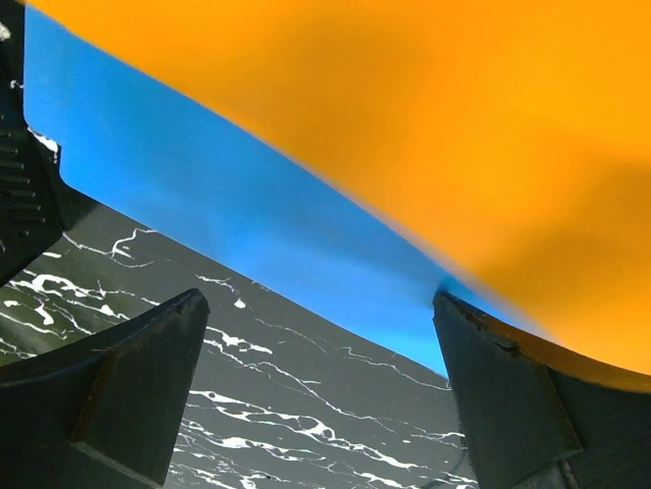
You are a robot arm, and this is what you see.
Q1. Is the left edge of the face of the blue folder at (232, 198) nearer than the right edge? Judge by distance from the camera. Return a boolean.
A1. False

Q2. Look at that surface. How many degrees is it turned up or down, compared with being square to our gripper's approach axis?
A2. Up by 9°.

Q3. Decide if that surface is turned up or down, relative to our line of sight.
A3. Down.

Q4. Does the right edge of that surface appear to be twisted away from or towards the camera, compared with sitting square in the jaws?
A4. Towards.

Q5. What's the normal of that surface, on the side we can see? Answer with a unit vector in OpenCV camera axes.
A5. x=-0.22, y=0.62, z=-0.75

